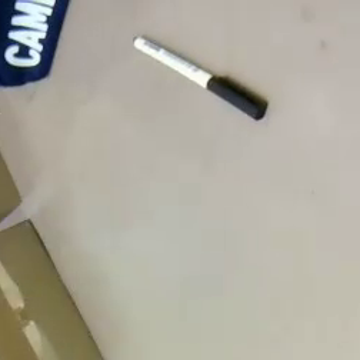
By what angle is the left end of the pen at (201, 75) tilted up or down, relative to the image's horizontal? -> up by 30°
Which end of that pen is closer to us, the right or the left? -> right
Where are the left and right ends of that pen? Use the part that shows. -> (133, 39) and (266, 114)
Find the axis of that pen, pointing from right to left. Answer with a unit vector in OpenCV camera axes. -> x=-0.65, y=-0.52, z=0.56
